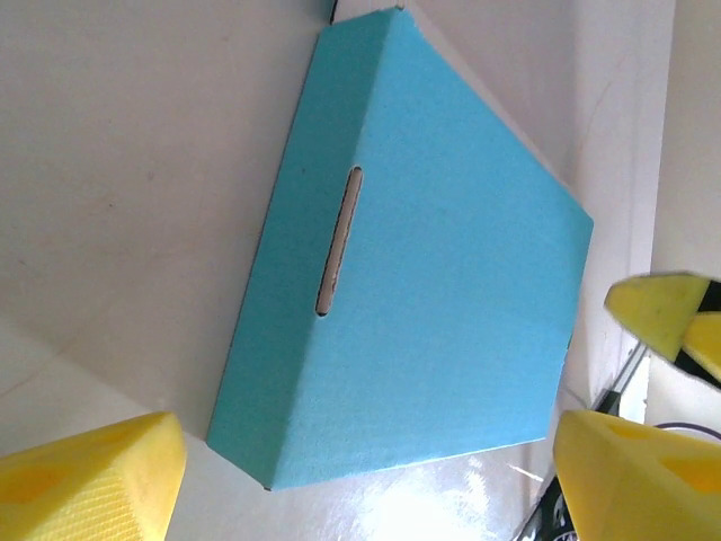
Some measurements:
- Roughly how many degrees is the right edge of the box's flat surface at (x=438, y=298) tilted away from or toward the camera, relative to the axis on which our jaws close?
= away from the camera by 46 degrees
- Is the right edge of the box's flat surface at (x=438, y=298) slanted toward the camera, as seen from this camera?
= no
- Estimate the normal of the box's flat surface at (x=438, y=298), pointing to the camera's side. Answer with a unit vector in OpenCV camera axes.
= (0.71, 0.13, -0.69)
